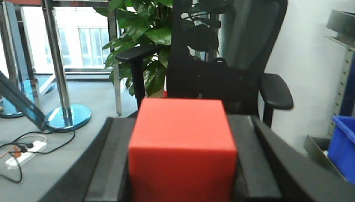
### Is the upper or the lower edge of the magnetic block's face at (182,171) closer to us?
The upper edge.

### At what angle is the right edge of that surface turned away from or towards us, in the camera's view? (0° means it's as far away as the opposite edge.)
1 deg away from us.

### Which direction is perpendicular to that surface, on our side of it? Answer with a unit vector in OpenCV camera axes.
x=-0.01, y=0.50, z=-0.87

